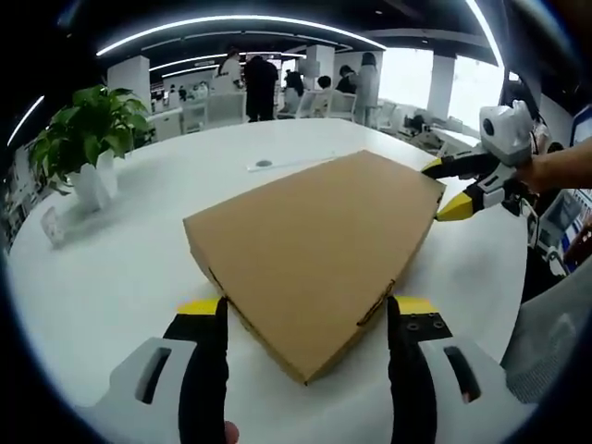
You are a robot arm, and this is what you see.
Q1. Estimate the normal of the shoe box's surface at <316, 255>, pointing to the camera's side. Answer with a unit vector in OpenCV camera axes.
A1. [0.04, -0.75, -0.66]

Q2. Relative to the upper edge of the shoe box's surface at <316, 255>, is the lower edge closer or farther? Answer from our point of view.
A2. closer

